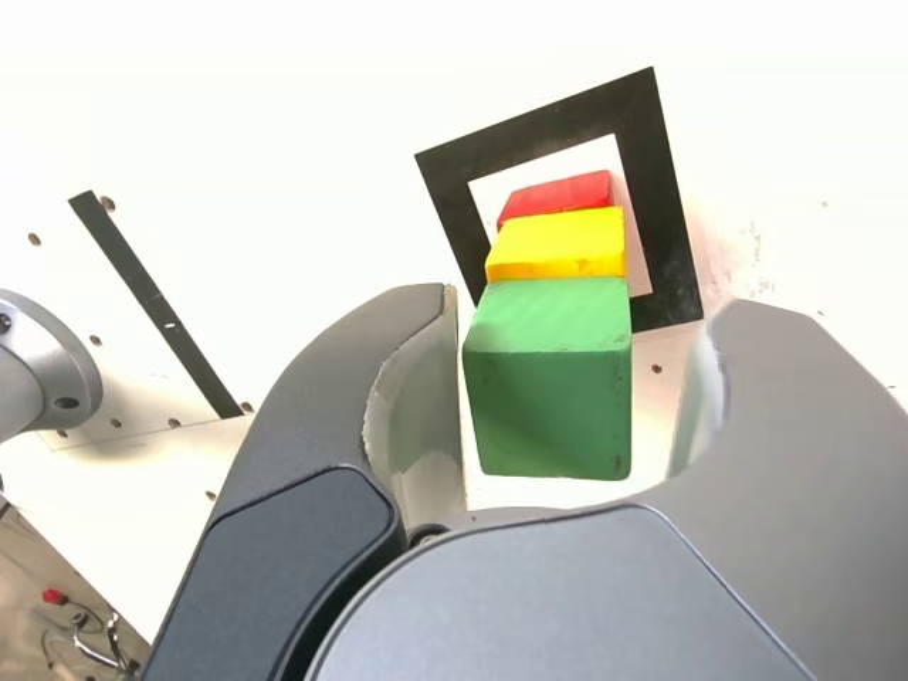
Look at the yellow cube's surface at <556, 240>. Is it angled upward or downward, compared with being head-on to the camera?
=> Up
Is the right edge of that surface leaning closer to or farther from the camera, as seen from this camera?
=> Closer
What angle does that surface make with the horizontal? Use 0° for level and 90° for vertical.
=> 90°
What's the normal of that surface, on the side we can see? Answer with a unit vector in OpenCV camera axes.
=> [-0.20, -0.85, -0.48]
